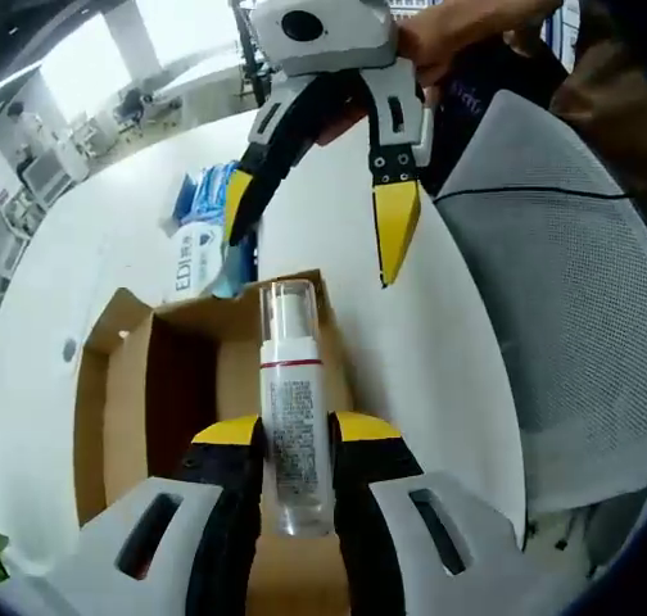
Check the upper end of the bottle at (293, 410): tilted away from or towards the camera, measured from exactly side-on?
away
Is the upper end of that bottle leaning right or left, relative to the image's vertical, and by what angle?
2 degrees left
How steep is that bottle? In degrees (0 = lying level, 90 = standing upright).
1 degree
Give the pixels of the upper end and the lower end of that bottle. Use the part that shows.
(288, 280) and (298, 537)
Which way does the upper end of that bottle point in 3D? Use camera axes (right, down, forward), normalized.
[-0.09, -0.88, 0.47]
